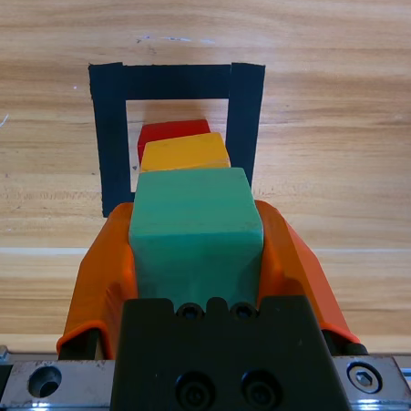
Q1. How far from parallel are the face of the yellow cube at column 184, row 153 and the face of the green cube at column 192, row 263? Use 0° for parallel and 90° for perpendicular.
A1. 89°

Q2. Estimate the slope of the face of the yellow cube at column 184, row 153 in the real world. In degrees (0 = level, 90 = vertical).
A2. 88°

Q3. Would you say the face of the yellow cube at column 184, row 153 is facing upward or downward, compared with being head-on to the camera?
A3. up

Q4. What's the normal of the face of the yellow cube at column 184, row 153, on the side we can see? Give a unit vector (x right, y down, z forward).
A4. [-0.13, -0.85, -0.51]

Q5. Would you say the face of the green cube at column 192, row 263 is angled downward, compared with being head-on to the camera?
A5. yes

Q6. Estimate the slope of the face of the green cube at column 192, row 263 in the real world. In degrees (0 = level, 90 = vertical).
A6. 3°

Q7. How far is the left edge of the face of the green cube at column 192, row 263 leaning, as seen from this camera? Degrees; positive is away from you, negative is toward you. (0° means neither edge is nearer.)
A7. -2

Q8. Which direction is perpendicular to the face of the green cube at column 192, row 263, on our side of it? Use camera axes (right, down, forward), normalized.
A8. [0.05, 0.53, -0.85]

